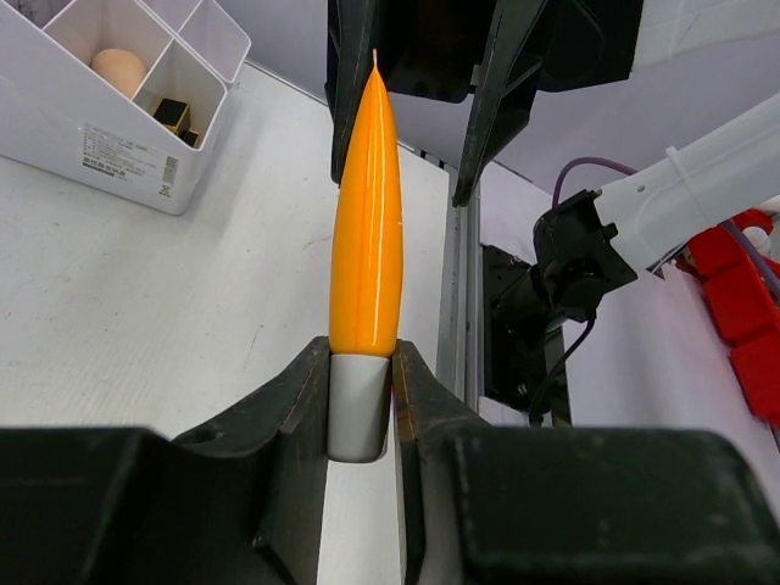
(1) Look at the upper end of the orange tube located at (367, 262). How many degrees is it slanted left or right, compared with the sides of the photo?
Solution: Right by 3 deg
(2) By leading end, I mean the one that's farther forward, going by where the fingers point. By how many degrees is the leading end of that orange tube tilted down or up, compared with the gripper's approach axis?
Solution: Up by 27 deg
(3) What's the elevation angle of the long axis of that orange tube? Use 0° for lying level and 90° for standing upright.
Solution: 24 deg
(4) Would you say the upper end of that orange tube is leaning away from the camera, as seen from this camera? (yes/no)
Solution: Yes
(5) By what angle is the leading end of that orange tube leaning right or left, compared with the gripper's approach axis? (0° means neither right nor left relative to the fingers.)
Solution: Right by 3 deg
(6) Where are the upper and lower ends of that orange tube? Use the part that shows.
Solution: (378, 50) and (356, 463)
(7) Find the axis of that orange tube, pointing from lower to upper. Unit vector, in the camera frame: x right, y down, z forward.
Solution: (0.04, -0.97, 0.23)
